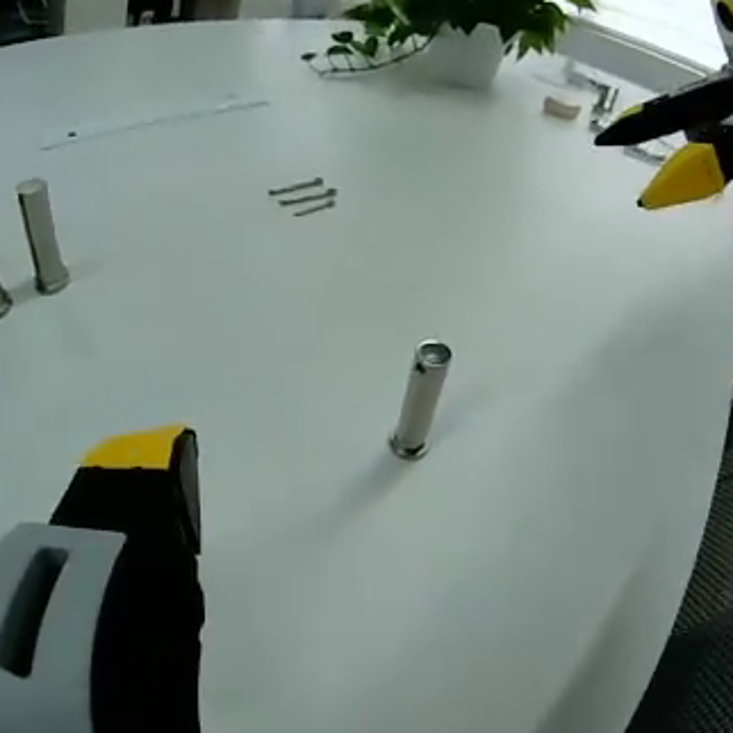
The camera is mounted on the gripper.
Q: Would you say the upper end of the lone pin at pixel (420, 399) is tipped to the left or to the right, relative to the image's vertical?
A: To the right
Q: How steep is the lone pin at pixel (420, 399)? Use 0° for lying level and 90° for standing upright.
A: 89 degrees
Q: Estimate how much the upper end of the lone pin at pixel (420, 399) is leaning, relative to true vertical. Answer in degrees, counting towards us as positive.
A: 0
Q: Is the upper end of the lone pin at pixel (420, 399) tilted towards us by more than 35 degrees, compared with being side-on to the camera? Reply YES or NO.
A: YES
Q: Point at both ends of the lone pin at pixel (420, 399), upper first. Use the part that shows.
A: (438, 340) and (403, 458)
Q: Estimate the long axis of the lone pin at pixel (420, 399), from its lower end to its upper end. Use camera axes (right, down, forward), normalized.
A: (0.12, -0.68, -0.73)
